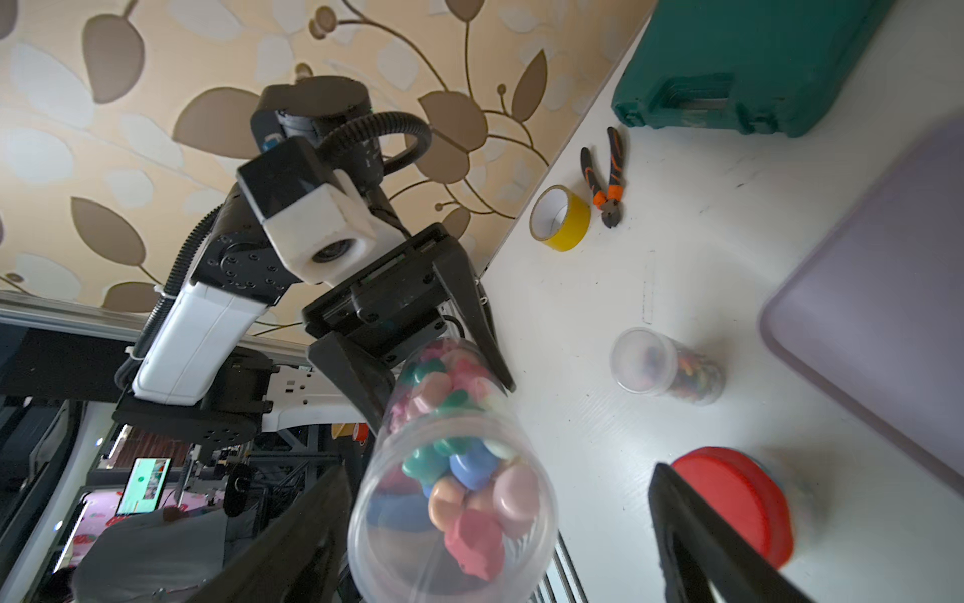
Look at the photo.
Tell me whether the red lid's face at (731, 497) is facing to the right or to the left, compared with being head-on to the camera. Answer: Left.
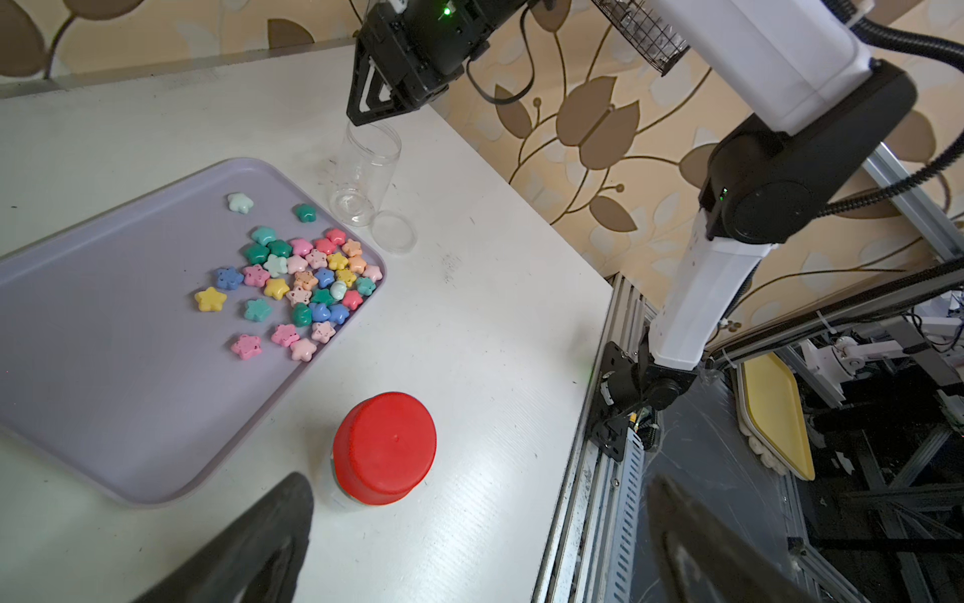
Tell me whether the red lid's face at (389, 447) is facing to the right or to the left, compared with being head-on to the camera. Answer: Right.
